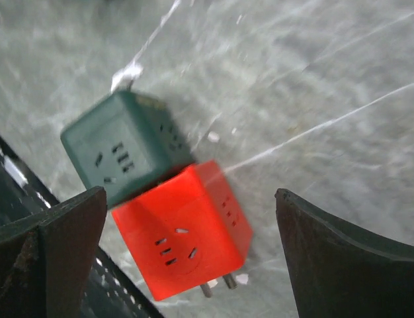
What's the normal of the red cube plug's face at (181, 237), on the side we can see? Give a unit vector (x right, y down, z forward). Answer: x=-0.22, y=0.10, z=-0.97
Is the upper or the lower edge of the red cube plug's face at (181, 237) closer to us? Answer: Upper.
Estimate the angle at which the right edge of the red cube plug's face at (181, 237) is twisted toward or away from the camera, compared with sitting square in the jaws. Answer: Toward by 14 deg.
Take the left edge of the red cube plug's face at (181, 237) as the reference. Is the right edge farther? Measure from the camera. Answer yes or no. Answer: No.
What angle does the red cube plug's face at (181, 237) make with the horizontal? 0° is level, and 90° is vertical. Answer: 1 deg.
